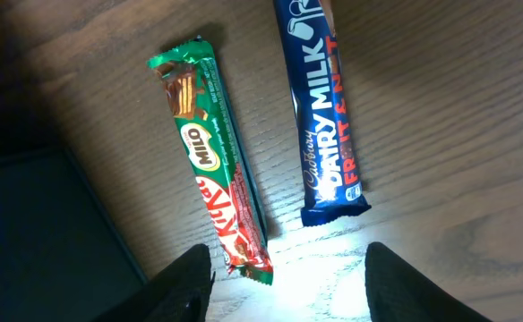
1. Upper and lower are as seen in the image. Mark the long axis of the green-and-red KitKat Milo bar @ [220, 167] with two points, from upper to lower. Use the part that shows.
[180, 42] and [260, 287]
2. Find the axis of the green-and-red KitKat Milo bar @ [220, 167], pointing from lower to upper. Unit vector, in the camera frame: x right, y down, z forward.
[-0.28, -0.94, -0.17]
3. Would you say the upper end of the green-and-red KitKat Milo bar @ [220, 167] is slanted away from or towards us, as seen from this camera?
towards us
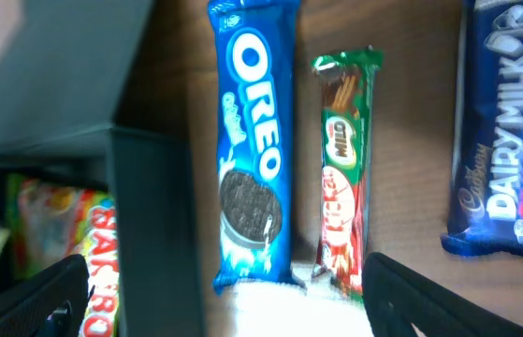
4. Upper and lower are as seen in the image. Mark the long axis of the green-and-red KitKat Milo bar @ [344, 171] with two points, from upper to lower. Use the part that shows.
[347, 51] and [341, 292]
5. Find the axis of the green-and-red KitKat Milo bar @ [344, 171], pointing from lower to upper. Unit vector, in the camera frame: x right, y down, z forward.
[0.03, -1.00, 0.04]
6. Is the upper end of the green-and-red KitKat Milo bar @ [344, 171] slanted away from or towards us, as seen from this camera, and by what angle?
away from us by 2 deg
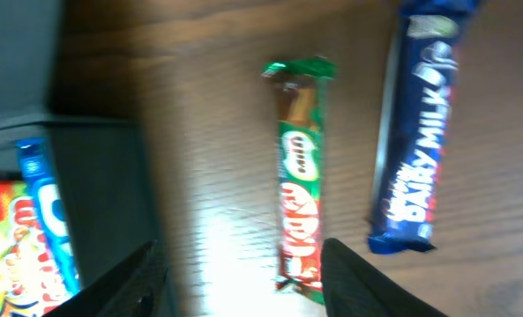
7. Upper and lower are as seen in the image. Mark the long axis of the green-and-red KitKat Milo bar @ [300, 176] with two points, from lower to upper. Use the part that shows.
[298, 300] and [301, 58]
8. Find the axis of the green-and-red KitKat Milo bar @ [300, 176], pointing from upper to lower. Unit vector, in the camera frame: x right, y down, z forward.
[0.00, 1.00, 0.07]
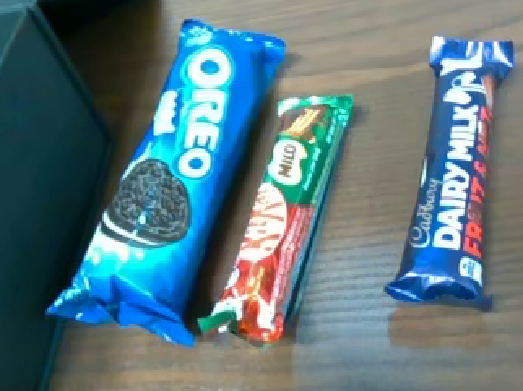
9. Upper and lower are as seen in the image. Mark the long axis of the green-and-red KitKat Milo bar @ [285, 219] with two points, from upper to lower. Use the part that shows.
[325, 87] and [246, 344]
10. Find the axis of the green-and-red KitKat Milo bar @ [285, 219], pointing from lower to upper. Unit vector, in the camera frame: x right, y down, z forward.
[0.27, -0.76, 0.59]
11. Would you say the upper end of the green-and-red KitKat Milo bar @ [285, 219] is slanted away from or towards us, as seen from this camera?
away from us
